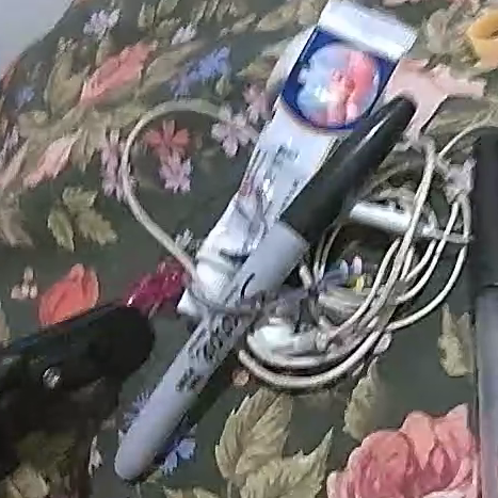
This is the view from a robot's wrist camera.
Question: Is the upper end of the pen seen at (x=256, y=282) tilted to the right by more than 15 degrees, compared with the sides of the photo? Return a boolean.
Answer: True

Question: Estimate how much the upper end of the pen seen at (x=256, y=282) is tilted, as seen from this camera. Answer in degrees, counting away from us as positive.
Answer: -3

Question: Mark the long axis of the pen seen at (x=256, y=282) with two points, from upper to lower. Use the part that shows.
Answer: (x=410, y=99) and (x=121, y=477)

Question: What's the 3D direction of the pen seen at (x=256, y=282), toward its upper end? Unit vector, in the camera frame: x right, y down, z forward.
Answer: (0.62, -0.79, -0.02)

